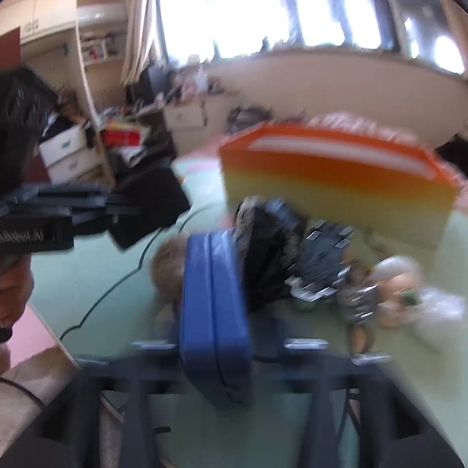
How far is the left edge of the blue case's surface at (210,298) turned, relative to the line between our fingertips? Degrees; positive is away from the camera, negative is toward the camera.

2

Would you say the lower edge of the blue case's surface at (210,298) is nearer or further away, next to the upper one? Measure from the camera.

Nearer

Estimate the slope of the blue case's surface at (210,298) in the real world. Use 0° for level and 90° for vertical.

6 degrees

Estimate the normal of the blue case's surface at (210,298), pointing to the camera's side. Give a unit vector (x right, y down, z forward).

x=-0.01, y=-0.79, z=-0.62

